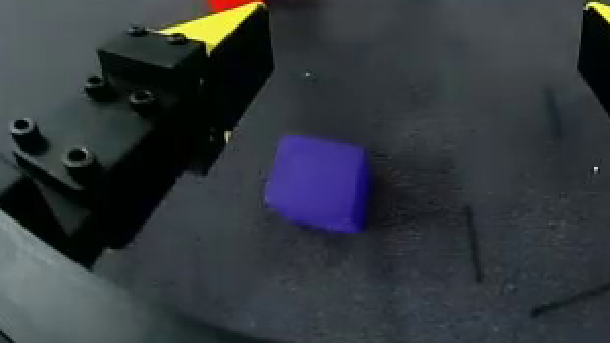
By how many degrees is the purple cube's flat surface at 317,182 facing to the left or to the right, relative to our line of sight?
left by 10 degrees

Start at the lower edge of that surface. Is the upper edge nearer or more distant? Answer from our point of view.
more distant

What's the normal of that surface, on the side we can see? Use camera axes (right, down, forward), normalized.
(-0.19, -0.29, -0.94)

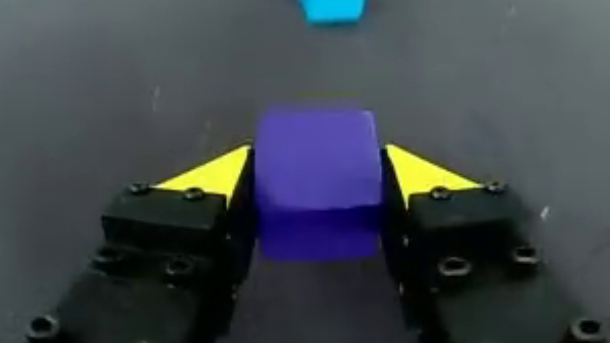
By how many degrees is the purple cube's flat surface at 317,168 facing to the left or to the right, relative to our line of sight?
right by 4 degrees

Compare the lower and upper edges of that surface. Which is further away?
upper

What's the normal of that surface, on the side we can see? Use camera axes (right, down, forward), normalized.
(0.05, -0.45, -0.89)

